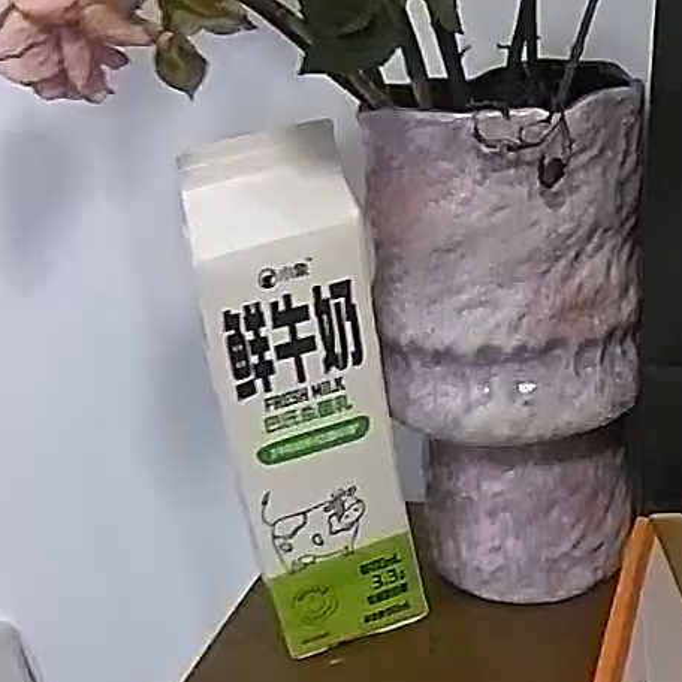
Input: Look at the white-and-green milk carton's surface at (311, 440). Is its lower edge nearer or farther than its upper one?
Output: Farther.
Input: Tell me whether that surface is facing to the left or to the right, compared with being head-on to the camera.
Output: Right.
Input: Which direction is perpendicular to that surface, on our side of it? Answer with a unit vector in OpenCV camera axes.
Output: [0.20, 0.31, -0.93]
